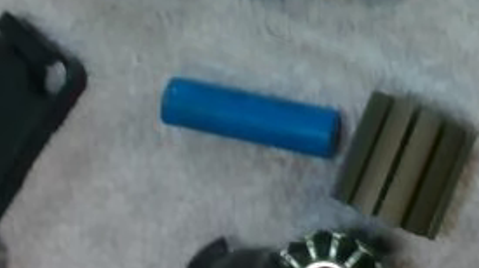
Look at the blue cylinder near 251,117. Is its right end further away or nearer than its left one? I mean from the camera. Nearer.
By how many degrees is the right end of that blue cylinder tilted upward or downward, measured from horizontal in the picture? 13 degrees down.
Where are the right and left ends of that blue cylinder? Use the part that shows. 338,136 and 162,97
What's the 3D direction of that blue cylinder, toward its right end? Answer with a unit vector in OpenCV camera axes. [0.92, 0.22, -0.31]
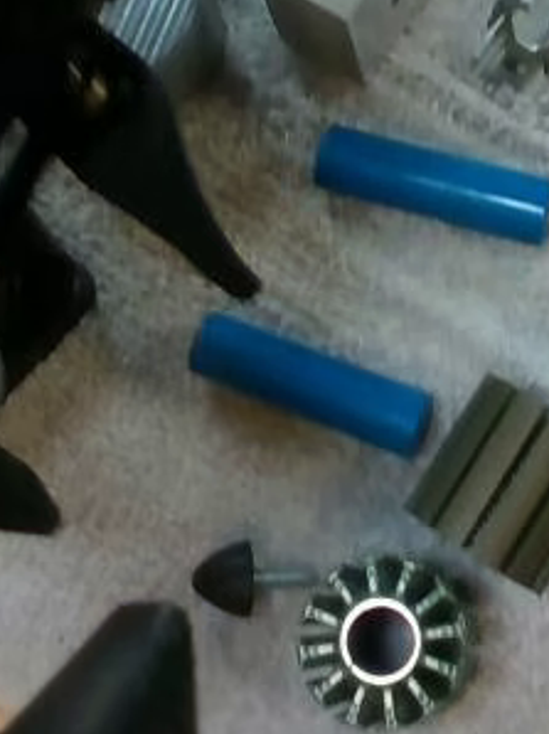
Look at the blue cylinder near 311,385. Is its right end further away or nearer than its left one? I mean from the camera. Nearer.
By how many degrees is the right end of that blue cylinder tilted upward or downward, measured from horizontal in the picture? 21 degrees down.
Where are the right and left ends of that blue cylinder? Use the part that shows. 428,429 and 195,340
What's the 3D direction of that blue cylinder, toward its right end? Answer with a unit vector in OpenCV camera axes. [0.90, 0.35, -0.27]
